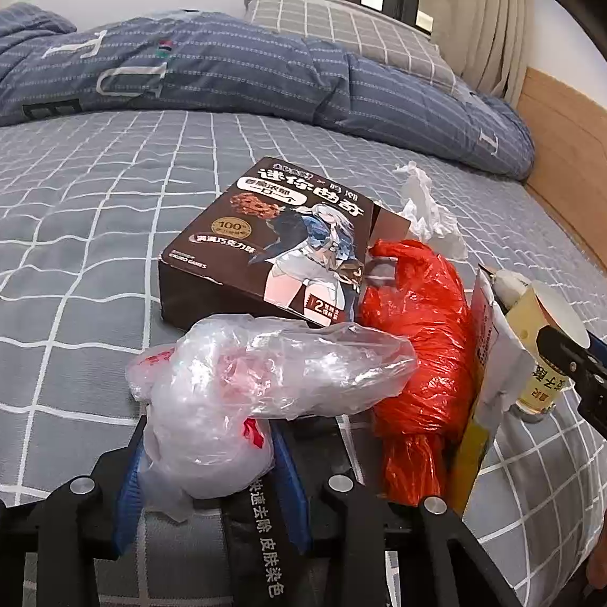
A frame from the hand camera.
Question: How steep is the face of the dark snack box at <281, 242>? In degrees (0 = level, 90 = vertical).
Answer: 5°

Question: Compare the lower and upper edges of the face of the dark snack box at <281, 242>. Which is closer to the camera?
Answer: Lower

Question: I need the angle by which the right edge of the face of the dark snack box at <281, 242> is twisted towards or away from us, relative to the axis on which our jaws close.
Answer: Away by 4°

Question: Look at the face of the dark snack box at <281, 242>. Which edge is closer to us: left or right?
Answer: Left

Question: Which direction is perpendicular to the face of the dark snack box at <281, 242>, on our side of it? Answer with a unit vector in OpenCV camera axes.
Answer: (0.30, -0.66, -0.69)

